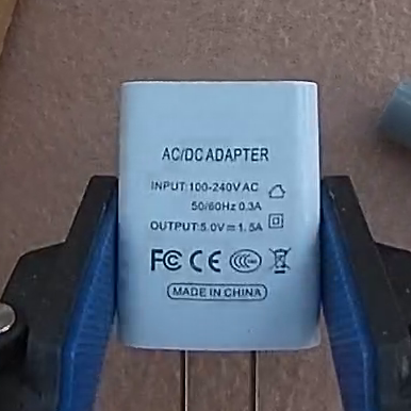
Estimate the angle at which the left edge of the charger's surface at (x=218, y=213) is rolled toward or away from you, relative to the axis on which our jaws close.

0 deg.

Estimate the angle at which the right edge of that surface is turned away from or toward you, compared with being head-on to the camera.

0 deg.

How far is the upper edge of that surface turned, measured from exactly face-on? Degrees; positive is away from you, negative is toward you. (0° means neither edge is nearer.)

-4

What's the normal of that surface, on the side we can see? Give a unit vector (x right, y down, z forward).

(-0.02, 0.06, -1.00)

